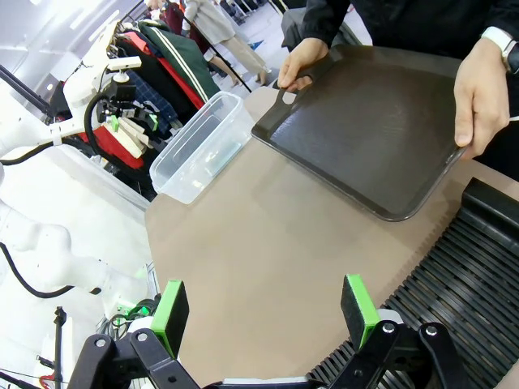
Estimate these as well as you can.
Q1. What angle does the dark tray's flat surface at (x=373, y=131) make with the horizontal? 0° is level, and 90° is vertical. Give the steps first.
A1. Normal (right, down, forward): [-0.66, -0.49, -0.57]
Up: [-0.60, -0.54, -0.59]
Result: 5°.

